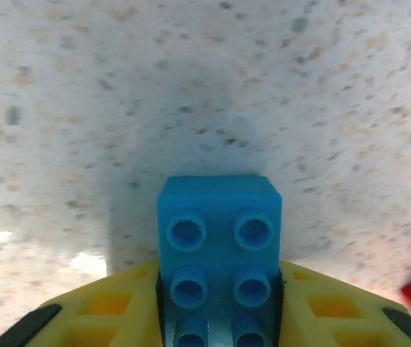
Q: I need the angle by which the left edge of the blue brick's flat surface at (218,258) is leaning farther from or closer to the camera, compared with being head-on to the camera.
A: 2 deg closer
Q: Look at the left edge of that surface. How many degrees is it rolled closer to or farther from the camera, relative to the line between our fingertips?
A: 3 deg closer
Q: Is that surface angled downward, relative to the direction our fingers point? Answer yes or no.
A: no
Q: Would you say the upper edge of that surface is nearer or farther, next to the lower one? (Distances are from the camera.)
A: nearer
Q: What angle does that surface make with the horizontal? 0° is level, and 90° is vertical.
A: 6 deg
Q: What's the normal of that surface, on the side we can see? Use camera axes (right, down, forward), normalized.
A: (-0.01, 0.20, -0.98)
